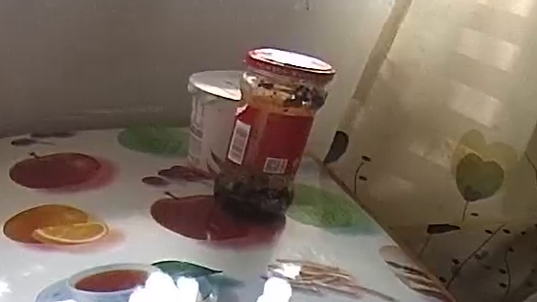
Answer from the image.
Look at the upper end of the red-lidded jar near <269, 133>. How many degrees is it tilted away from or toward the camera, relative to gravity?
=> away by 2 deg
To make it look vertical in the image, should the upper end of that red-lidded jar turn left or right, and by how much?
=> turn it left by 17 deg
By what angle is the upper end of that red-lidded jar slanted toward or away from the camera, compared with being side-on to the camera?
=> toward by 17 deg
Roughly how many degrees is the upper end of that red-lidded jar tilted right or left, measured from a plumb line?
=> 0 deg
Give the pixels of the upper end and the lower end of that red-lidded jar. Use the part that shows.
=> <295, 52> and <246, 215>
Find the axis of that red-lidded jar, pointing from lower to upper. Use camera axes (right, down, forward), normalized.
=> (0.23, -0.92, -0.31)
